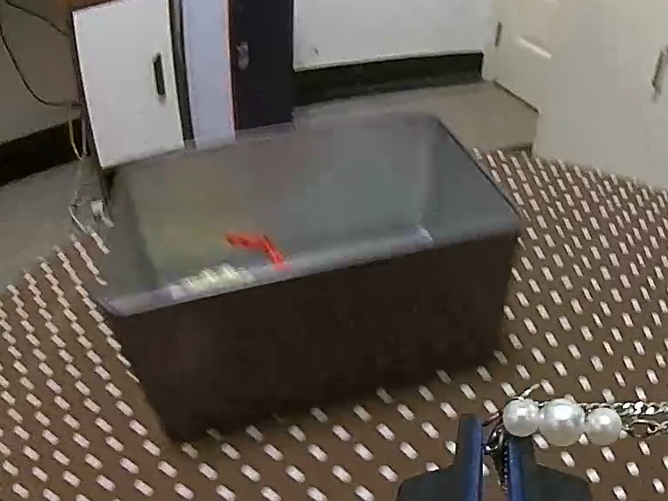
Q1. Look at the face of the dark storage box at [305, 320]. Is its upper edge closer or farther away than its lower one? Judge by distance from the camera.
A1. closer

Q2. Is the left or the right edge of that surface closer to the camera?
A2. left

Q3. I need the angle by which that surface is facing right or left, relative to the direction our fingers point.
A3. right by 29°

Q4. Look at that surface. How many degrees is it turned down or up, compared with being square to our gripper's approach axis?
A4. down by 30°

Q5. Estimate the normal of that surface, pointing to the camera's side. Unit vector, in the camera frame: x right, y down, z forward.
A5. x=0.24, y=0.59, z=-0.77

